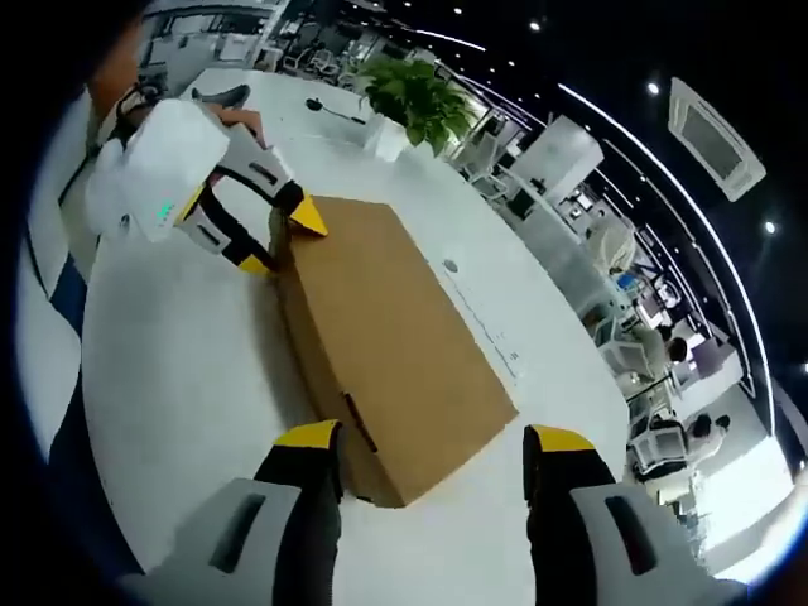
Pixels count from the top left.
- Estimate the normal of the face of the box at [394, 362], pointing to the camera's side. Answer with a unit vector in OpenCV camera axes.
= x=0.48, y=-0.57, z=-0.66
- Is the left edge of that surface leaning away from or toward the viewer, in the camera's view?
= toward
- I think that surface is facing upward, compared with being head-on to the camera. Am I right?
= yes
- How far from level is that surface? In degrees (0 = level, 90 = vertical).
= 1°
